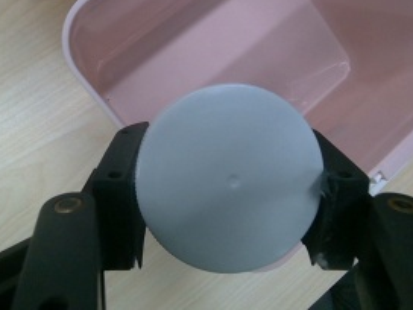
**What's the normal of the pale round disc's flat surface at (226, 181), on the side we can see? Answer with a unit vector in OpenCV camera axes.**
(0.13, 0.04, -0.99)

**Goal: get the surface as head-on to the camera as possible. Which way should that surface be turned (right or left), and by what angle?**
turn it 11° left

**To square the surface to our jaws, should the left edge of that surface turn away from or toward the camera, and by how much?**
turn it 3° away from the camera

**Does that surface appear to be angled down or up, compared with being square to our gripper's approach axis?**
up

